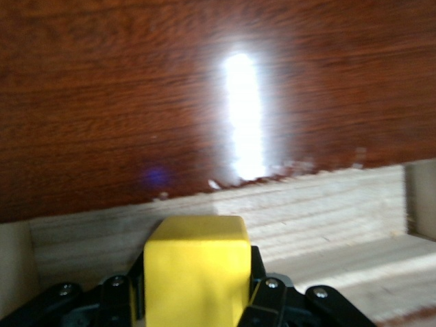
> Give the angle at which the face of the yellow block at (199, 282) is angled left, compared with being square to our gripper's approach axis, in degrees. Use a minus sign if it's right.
-2
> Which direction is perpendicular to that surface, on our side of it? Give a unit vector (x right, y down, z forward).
[0.03, -0.01, -1.00]
